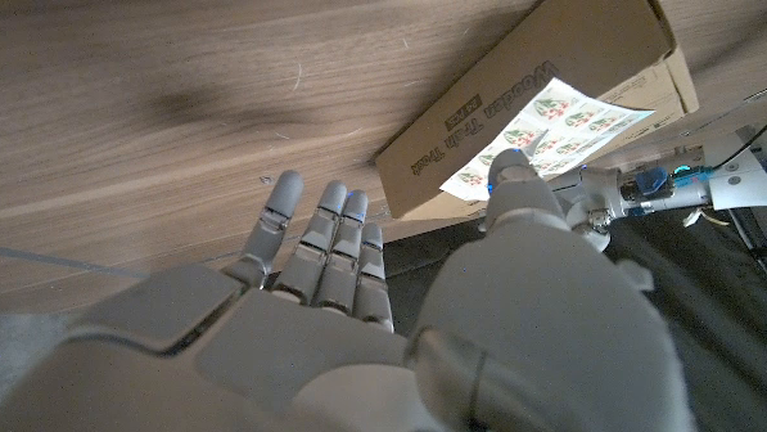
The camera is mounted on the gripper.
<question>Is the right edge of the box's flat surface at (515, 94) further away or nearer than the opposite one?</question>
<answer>nearer</answer>
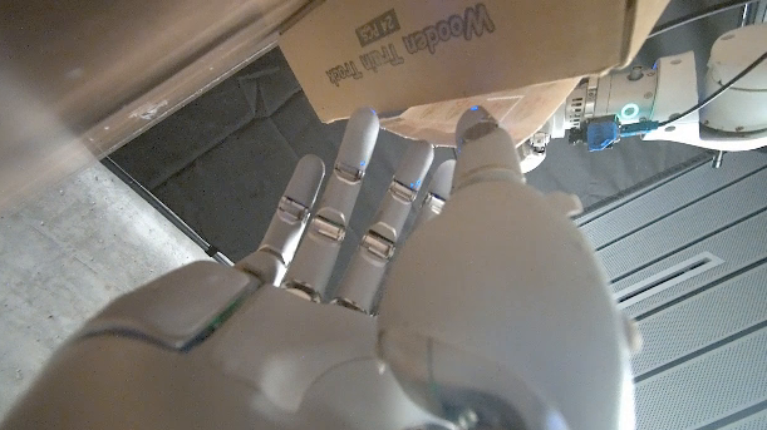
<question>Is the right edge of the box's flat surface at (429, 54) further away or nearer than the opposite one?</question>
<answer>nearer</answer>
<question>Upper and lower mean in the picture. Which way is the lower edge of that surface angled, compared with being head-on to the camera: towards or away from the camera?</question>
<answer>away from the camera</answer>
